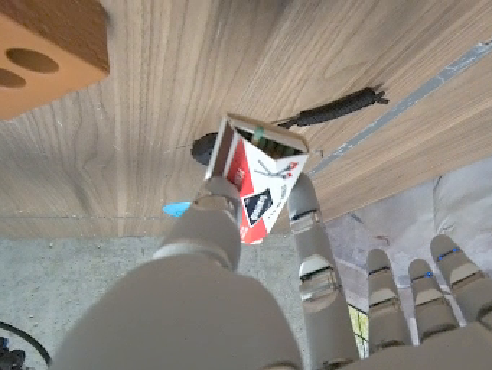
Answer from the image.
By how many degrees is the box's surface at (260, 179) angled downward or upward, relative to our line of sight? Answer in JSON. {"direction": "down", "degrees": 40}
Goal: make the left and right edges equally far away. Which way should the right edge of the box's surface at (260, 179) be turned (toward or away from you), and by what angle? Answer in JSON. {"turn": "toward", "degrees": 7}
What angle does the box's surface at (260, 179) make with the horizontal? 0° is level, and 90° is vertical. 33°.
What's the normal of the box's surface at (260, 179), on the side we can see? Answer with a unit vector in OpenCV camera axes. (0.06, 0.65, -0.76)
